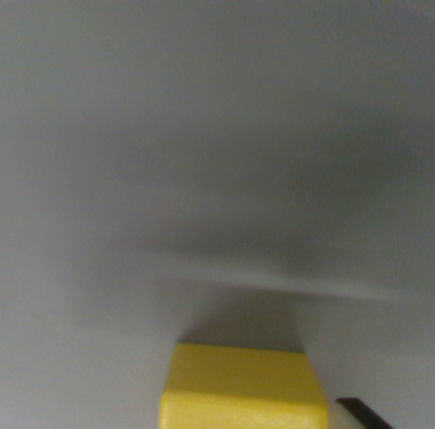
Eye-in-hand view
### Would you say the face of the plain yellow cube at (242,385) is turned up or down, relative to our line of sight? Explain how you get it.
Normal (right, down, forward): [0.05, -1.00, -0.08]
Result: Up.

